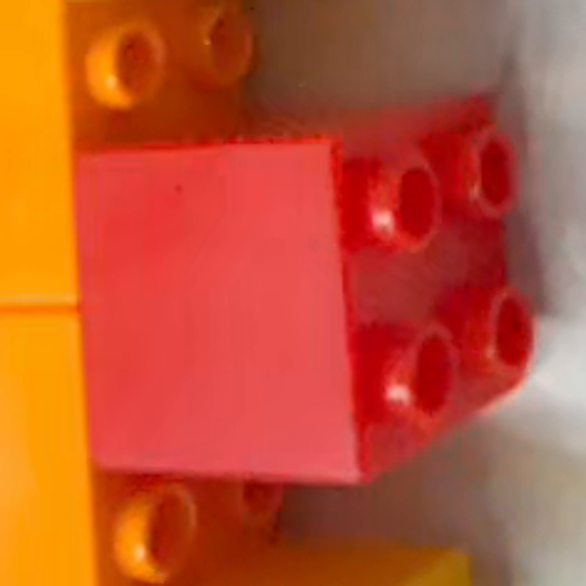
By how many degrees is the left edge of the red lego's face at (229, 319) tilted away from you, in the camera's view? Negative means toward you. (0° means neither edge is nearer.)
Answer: 38
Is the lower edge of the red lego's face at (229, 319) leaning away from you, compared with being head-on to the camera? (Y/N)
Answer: Y
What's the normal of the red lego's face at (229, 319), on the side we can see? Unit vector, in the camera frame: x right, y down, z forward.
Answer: [-0.58, 0.23, -0.78]
